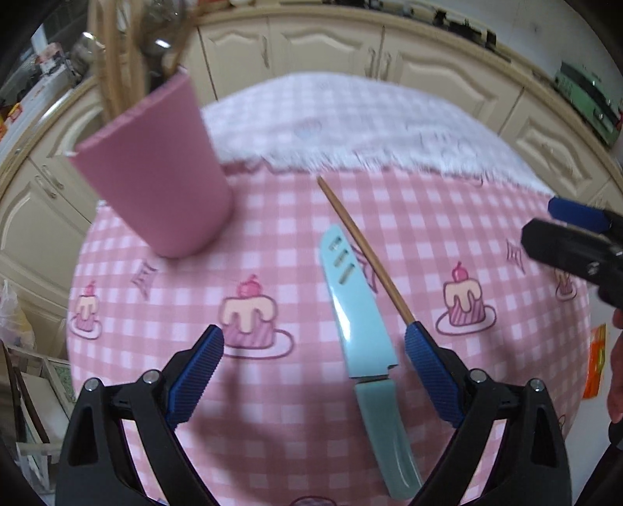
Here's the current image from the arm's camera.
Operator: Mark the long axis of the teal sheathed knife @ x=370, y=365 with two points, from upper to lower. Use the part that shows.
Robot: x=330, y=226 and x=402, y=500
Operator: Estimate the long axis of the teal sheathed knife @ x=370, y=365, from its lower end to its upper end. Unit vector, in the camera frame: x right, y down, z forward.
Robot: x=-0.22, y=-0.87, z=0.45
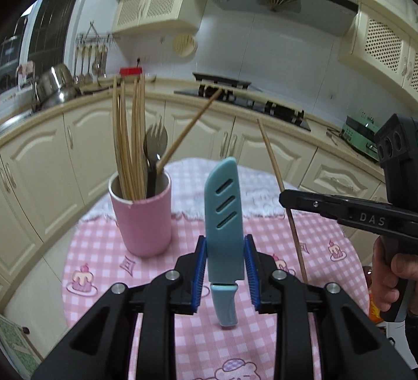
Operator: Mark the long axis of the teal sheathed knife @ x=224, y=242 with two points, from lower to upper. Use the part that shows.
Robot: x=225, y=326 and x=223, y=157
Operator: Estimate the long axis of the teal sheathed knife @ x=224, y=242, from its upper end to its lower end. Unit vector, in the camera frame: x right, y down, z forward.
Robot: x=0.02, y=0.99, z=0.17
